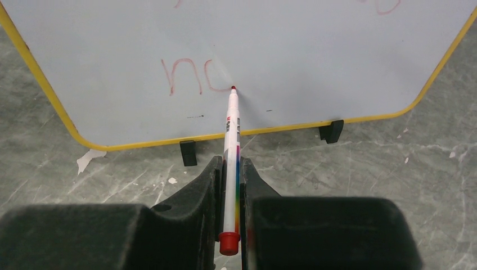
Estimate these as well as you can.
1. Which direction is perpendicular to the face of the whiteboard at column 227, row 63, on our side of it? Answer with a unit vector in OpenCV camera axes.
[0.17, 0.68, -0.71]
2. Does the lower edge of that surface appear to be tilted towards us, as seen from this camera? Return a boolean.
False
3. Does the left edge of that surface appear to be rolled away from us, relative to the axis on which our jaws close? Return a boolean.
False
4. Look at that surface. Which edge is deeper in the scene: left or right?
Right.
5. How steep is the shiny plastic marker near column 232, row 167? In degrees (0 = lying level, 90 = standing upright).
40°.
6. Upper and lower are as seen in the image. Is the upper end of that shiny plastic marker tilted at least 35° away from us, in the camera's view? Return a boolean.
True
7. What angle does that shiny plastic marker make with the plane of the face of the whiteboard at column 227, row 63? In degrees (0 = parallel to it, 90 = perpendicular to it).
80°.
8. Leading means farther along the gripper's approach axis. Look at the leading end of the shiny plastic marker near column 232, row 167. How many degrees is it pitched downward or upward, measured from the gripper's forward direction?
9° down.
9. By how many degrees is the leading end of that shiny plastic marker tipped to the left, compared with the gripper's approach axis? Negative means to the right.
1
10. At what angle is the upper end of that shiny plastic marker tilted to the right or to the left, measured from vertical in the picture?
1° right.
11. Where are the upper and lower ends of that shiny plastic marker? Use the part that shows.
column 233, row 86 and column 230, row 255
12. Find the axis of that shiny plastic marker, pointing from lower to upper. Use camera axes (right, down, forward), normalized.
[0.00, -0.65, 0.76]
